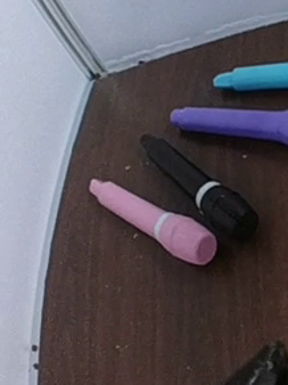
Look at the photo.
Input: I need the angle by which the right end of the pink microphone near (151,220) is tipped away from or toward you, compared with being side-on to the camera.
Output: 50° toward
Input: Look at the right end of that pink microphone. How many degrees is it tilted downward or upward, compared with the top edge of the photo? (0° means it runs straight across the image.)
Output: 30° down
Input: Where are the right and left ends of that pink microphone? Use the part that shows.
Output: (214,255) and (90,182)
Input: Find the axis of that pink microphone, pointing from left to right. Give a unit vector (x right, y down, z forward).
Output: [0.56, 0.28, -0.78]
